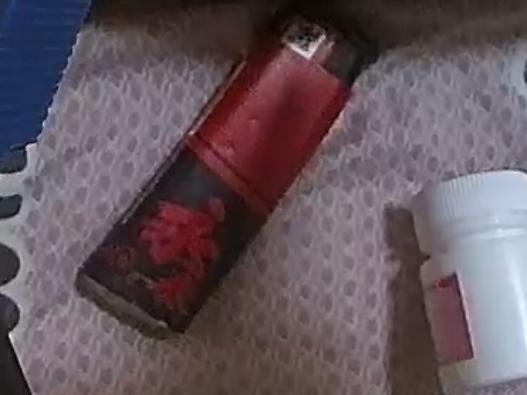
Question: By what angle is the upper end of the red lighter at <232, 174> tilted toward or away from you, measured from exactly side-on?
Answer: 7 degrees away

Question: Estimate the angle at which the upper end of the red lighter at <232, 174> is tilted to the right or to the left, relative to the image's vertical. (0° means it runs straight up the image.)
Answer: 36 degrees right

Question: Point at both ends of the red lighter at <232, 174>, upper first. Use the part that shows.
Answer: <338, 19> and <121, 322>

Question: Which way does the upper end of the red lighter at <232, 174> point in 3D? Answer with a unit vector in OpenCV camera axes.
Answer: (0.53, -0.84, 0.11)

